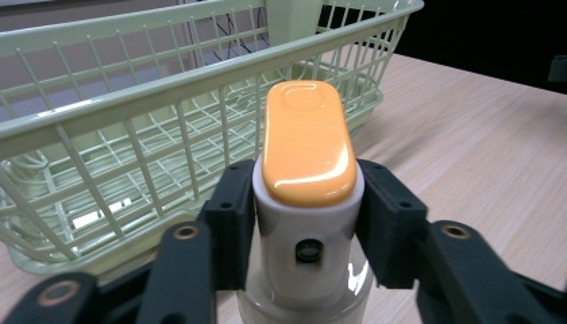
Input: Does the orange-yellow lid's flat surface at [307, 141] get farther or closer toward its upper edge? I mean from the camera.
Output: Farther
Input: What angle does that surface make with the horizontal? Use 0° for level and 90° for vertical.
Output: 11°
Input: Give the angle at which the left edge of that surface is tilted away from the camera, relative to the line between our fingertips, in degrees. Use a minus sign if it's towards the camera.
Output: 1
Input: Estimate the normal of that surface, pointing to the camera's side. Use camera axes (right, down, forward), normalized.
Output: x=-0.01, y=-0.67, z=-0.74
